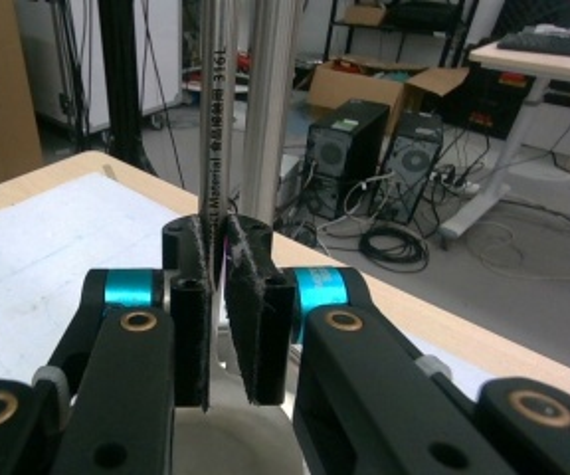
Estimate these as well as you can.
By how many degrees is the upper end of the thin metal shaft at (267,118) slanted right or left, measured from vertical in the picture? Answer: 6 degrees right
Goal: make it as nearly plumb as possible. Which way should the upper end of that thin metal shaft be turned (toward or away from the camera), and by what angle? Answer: Turn it 6 degrees toward the camera
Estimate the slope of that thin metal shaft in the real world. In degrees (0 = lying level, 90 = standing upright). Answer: 84 degrees
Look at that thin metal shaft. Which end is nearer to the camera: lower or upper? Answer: The upper end
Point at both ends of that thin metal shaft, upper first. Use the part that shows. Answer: (280,0) and (255,221)
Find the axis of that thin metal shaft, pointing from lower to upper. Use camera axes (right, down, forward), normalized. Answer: (0.13, -0.86, -0.49)
